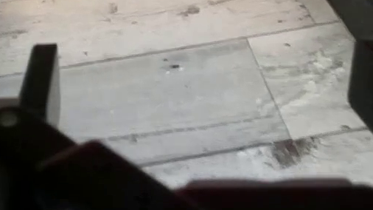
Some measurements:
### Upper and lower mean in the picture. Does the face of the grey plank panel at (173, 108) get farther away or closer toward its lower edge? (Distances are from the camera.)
closer

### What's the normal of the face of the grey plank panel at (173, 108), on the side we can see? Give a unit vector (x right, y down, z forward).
x=-0.05, y=-0.61, z=-0.79

